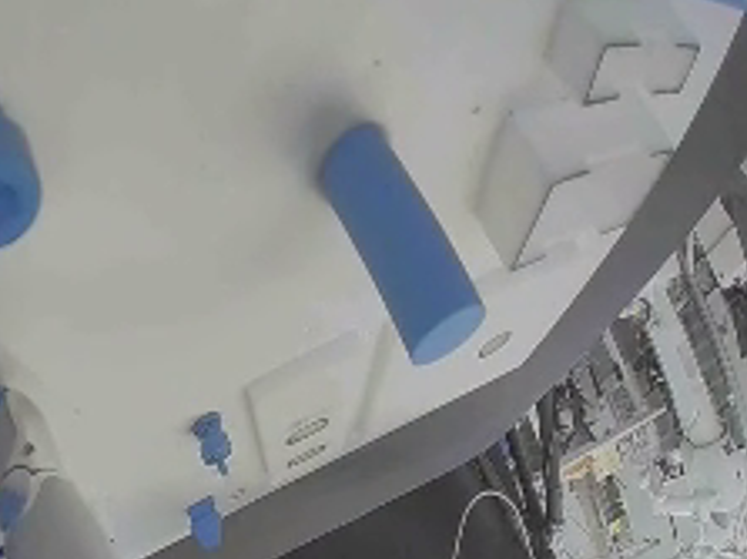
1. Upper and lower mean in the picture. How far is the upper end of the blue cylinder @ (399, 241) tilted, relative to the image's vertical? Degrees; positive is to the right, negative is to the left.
-28
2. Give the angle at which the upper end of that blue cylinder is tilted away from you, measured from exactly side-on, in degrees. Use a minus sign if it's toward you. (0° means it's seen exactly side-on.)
26
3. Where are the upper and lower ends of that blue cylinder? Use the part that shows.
(337, 137) and (451, 351)
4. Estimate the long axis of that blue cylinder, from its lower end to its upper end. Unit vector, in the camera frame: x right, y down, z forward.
x=-0.46, y=-0.79, z=0.41
